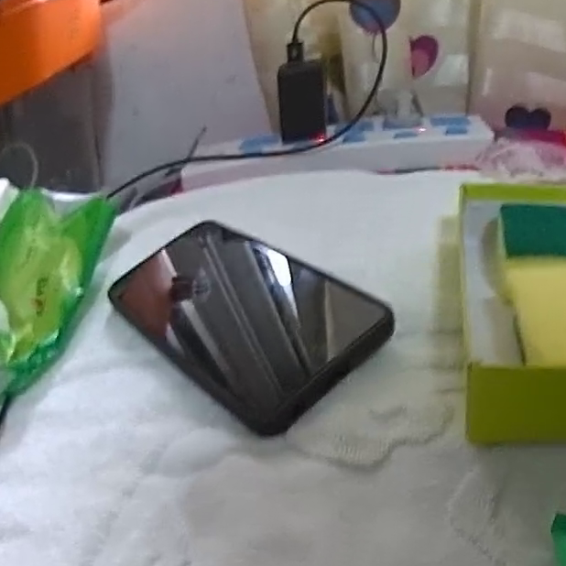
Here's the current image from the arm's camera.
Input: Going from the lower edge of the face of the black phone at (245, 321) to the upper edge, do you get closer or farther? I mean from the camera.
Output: Farther
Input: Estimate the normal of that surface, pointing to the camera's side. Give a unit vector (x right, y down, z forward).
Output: (-0.23, -0.80, -0.56)
